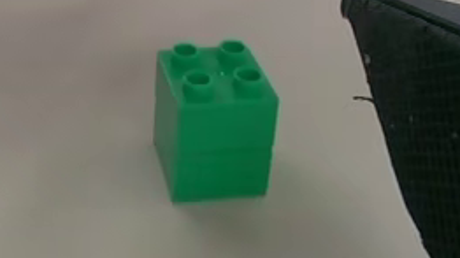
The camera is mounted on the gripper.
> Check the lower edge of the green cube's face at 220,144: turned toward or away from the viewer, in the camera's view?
Away.
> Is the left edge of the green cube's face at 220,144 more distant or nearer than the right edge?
Nearer.
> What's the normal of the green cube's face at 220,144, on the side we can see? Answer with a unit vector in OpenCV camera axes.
x=0.26, y=0.59, z=-0.76
